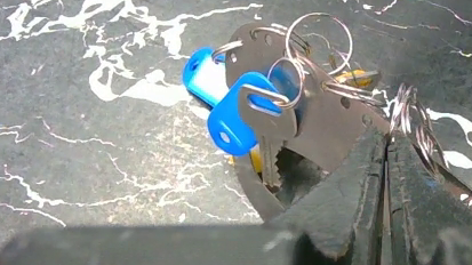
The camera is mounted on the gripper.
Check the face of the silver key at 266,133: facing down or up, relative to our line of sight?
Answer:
down
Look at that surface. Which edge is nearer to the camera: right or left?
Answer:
right
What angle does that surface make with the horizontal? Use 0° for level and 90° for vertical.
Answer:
70 degrees
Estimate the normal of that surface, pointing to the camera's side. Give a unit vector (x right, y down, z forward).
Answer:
x=-0.58, y=0.62, z=-0.53
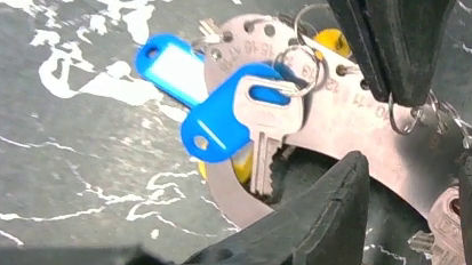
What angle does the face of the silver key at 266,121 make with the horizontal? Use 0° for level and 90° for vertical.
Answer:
49 degrees
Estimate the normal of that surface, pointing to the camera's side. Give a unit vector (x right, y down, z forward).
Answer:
x=-0.36, y=0.50, z=-0.79
